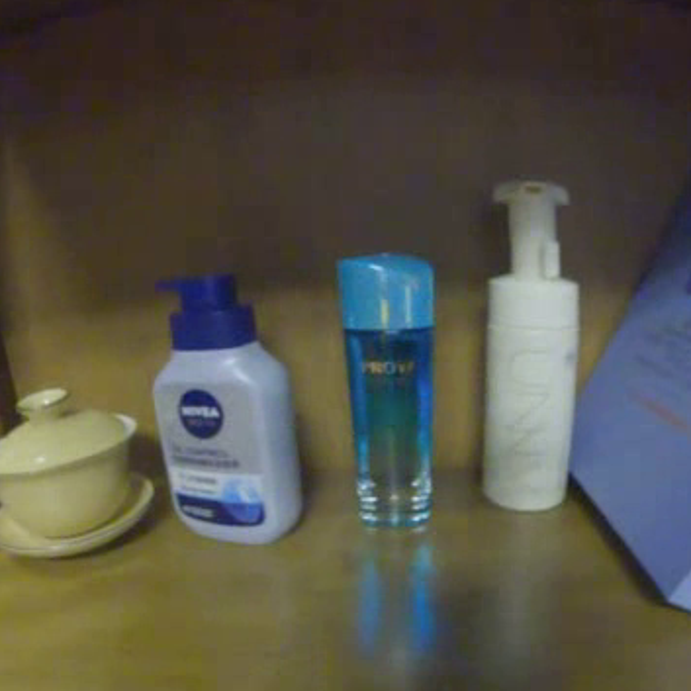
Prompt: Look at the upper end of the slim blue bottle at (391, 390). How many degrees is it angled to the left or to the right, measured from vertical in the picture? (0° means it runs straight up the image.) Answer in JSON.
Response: {"direction": "left", "degrees": 4}

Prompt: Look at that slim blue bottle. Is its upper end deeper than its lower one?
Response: No.

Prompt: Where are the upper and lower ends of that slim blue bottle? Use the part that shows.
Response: (381, 255) and (399, 525)

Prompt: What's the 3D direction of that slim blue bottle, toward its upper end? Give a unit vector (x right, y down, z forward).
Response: x=-0.08, y=-0.98, z=-0.16

